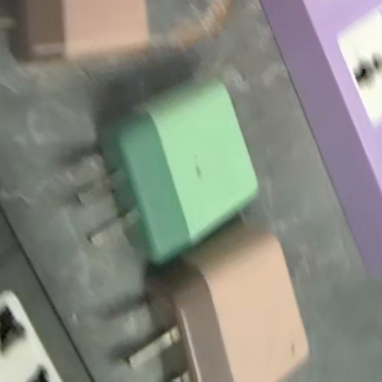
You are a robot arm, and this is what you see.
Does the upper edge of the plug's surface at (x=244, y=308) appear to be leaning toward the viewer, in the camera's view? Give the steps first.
Normal (right, down, forward): x=0.47, y=0.10, z=-0.88
Result: yes
